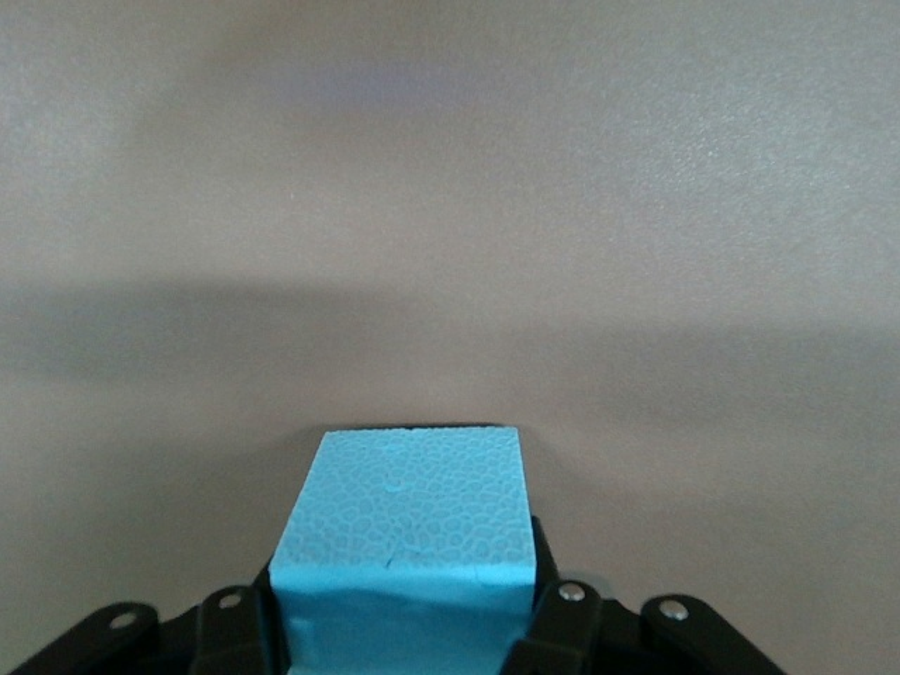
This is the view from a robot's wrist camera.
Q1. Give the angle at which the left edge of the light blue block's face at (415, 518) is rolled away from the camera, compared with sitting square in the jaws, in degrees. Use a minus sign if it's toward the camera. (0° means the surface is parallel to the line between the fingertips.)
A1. 1

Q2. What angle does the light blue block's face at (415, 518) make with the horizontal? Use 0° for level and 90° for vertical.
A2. 80°

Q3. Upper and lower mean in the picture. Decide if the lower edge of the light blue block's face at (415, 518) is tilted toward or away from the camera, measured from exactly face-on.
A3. toward

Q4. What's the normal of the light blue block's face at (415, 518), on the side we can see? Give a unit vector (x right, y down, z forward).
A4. [-0.03, -0.94, -0.35]

